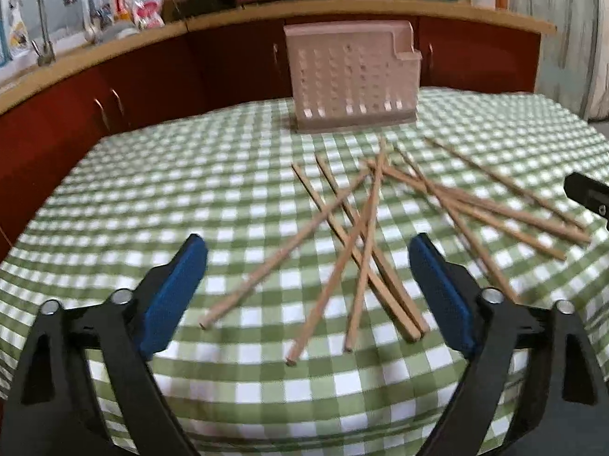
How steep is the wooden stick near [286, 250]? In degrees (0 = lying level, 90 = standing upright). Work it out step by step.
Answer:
Ends: right [368, 169]; left [200, 326]
Axis, left to right (right, down, forward): x=0.63, y=-0.60, z=0.50
Up: x=-0.09, y=-0.71, z=-0.70
Result: 1°
